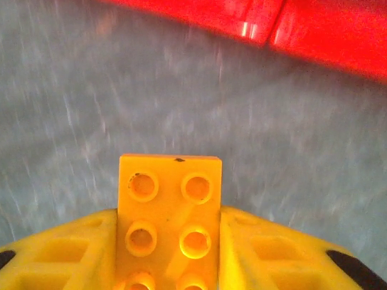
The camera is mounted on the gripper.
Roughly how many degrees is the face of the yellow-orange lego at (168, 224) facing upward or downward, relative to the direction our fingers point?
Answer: upward by 32 degrees
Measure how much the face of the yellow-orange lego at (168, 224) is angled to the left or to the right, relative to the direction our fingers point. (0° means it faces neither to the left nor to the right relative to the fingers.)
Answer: to the left by 3 degrees
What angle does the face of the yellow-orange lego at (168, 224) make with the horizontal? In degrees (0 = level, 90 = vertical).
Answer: 7 degrees
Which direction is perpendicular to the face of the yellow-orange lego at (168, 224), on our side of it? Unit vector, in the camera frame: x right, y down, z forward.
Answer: [0.04, 0.00, -1.00]
